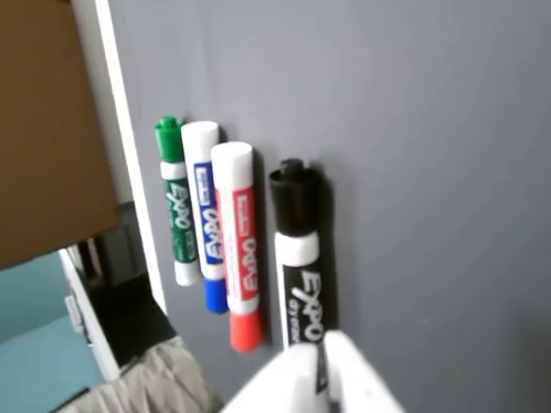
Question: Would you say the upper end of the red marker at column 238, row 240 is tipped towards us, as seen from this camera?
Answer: yes

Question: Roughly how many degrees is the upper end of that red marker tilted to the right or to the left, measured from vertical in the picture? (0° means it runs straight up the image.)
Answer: left by 5 degrees

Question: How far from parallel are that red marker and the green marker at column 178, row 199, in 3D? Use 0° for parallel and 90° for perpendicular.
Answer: 2 degrees

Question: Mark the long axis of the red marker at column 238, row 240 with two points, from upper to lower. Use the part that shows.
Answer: column 229, row 142 and column 248, row 351

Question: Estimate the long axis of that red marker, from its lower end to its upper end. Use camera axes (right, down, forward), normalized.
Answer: [-0.05, -0.88, -0.48]

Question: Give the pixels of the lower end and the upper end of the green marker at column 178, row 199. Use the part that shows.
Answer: column 189, row 285 and column 167, row 116

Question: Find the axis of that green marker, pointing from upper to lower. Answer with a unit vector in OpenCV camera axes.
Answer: [0.04, 0.89, 0.44]

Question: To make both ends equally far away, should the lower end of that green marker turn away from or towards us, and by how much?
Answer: turn it towards us by 25 degrees

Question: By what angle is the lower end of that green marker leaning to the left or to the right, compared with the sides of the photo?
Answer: right by 7 degrees

